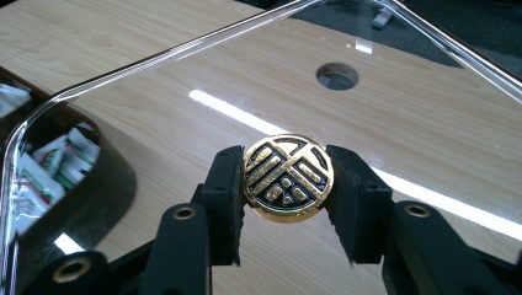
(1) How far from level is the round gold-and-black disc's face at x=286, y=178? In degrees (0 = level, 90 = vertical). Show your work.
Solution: Normal (right, down, forward): (-0.12, -0.44, -0.89)
Up: (-0.04, -0.57, -0.82)
Result: 9 degrees.
